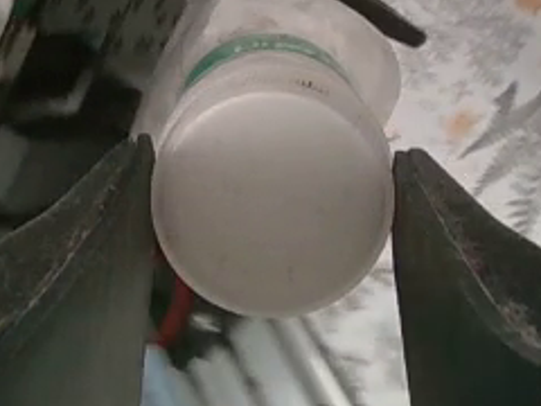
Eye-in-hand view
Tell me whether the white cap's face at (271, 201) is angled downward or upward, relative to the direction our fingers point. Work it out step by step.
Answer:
Normal (right, down, forward): x=-0.04, y=0.31, z=-0.95
Fingers: x=0.02, y=-0.86, z=0.51
Result: Up.
